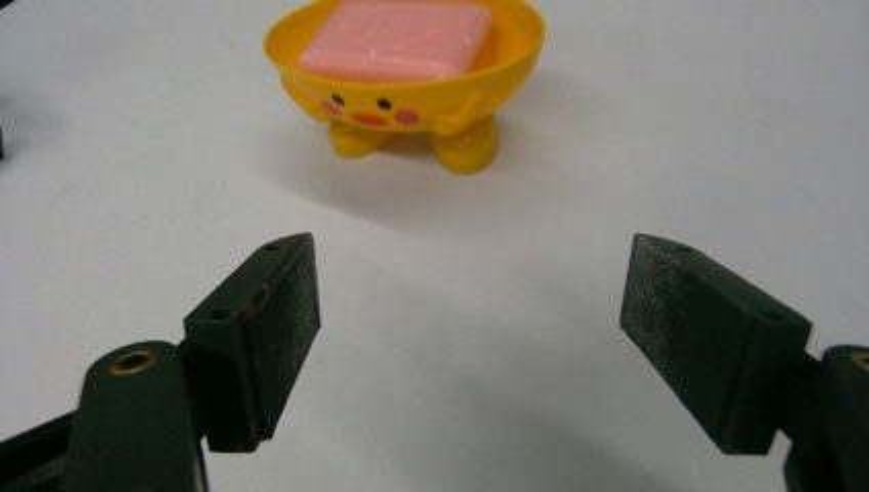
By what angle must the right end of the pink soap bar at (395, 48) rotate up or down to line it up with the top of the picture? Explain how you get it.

Ends: right (491, 43); left (297, 52)
Result: Turn it down by 3 degrees

